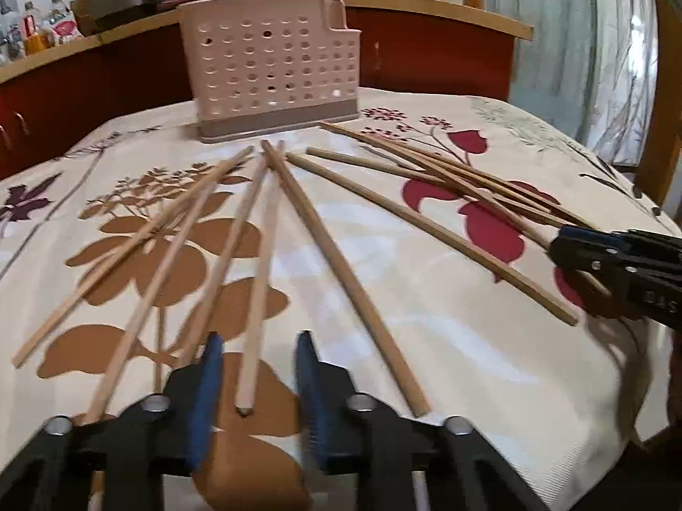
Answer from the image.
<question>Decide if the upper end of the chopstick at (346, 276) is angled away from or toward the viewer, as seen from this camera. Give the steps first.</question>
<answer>Ends: upper (260, 142); lower (422, 415)
Axis, lower to upper (right, down, forward): (-0.40, -0.63, 0.66)
Result: away</answer>
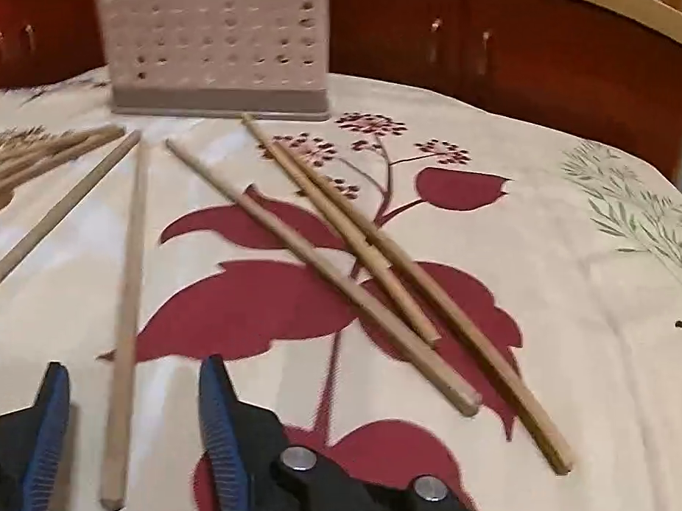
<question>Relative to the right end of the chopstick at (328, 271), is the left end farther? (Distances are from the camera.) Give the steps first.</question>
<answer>Ends: left (165, 143); right (477, 411)
Axis, right to left (right, down, forward): (-0.66, -0.50, 0.57)
Result: yes</answer>
